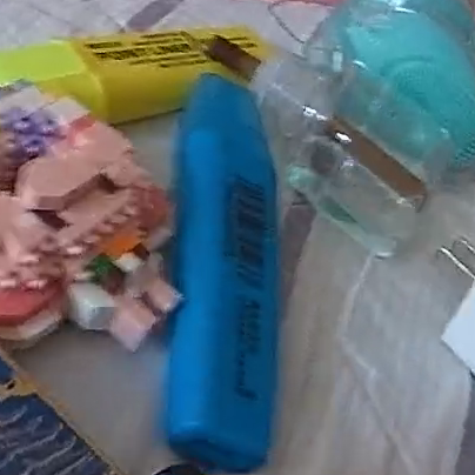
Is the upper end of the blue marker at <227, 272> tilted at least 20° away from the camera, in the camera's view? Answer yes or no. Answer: Yes.
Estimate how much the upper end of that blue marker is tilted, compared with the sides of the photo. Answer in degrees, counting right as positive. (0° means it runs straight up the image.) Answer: 0
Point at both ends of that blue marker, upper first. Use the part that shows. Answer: <217, 74> and <218, 469>
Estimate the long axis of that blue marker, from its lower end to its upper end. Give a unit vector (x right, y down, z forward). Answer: (-0.02, -0.74, 0.67)
